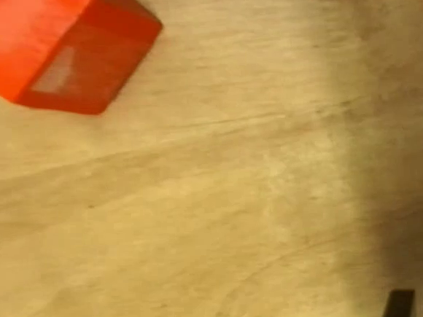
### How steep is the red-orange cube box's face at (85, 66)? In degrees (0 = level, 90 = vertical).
75 degrees

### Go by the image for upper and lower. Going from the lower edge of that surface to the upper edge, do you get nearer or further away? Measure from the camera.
nearer

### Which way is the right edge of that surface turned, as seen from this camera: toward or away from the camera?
away

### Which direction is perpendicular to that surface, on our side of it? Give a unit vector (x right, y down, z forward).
x=0.65, y=0.67, z=-0.36

